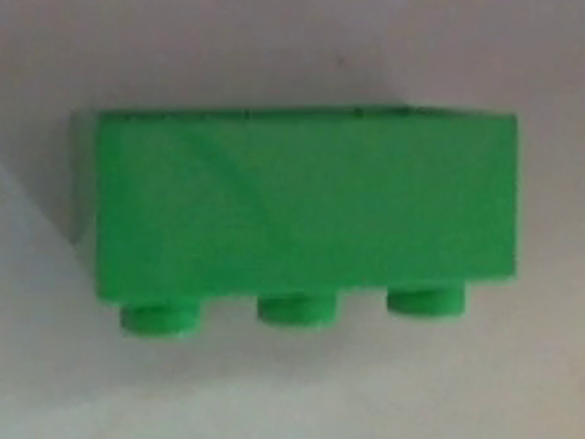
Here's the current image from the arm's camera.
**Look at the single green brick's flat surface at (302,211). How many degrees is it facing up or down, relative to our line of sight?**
Down by 8 degrees

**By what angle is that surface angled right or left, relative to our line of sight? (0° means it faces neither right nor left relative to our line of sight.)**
Right by 17 degrees

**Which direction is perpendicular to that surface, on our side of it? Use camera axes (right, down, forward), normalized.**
[0.27, 0.14, -0.95]

